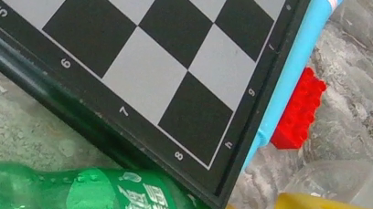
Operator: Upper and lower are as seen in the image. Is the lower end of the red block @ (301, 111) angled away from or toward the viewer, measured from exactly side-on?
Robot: toward
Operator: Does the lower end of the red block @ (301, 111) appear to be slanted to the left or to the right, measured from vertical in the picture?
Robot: left
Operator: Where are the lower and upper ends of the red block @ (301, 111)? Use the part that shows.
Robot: (284, 151) and (318, 70)
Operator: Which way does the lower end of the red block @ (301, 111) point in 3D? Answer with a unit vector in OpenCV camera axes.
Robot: [-0.44, 0.80, -0.42]
